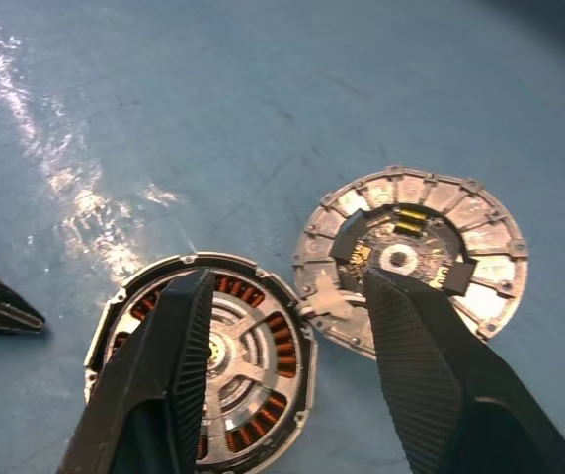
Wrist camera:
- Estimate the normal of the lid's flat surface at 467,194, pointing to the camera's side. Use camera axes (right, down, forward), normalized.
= x=-0.32, y=-0.44, z=-0.84
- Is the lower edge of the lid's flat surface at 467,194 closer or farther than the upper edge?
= closer
